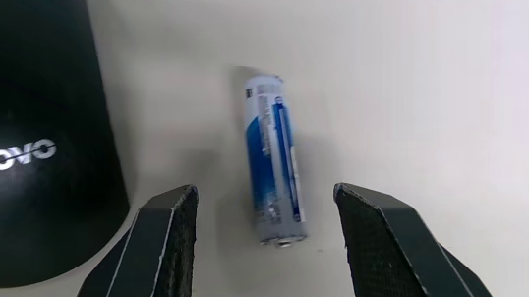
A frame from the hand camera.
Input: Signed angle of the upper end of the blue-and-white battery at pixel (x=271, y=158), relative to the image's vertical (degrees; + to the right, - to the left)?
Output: -8
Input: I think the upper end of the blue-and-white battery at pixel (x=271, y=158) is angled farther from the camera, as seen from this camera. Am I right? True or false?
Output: true
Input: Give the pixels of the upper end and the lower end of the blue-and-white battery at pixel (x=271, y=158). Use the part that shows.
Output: (x=259, y=71) and (x=282, y=244)
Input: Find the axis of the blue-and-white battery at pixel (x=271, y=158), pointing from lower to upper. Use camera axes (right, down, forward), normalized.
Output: x=-0.12, y=-0.92, z=0.36
